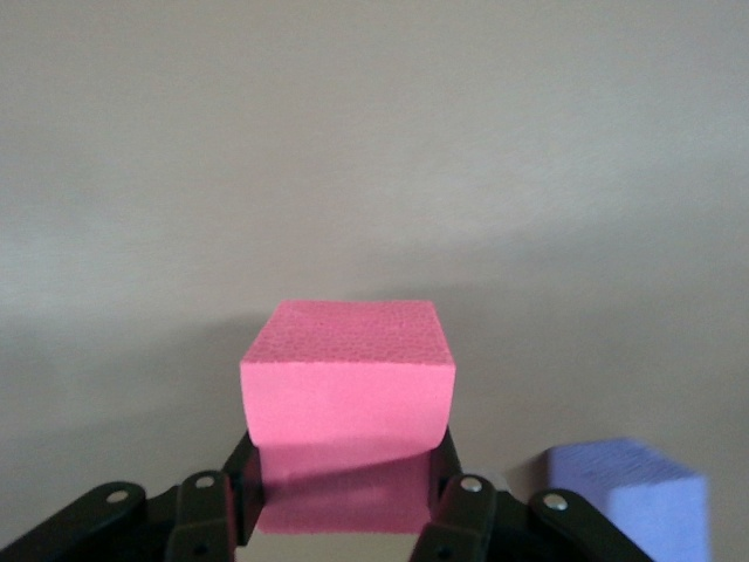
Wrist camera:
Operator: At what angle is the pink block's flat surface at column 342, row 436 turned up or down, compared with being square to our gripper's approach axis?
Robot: down by 12 degrees
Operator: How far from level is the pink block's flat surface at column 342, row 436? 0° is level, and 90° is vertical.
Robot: 16 degrees
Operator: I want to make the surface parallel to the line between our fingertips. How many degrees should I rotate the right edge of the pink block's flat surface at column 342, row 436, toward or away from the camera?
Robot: turn it toward the camera by 1 degree
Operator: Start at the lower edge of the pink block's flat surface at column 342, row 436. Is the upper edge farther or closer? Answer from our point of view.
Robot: closer
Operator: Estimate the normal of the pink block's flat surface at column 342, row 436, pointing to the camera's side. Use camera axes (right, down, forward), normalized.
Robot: x=0.02, y=0.28, z=-0.96
